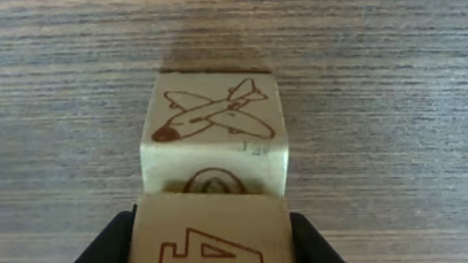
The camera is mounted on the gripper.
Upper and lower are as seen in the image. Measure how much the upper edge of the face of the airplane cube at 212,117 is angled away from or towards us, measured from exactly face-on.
53 degrees away.

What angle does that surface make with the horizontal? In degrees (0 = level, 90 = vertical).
89 degrees.

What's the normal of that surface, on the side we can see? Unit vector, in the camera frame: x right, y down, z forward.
x=0.03, y=-0.78, z=-0.63

